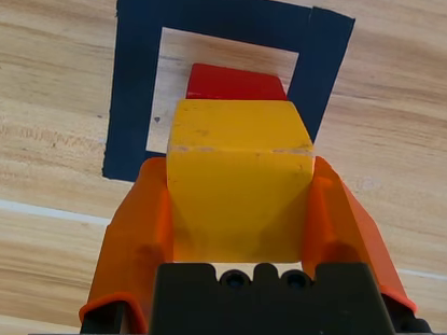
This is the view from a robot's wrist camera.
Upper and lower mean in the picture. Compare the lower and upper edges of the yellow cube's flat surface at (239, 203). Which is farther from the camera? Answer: lower
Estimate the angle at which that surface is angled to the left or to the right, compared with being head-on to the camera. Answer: 4 deg right
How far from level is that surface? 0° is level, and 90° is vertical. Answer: 2 deg
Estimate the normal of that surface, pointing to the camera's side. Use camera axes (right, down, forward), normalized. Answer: x=0.02, y=0.49, z=-0.87
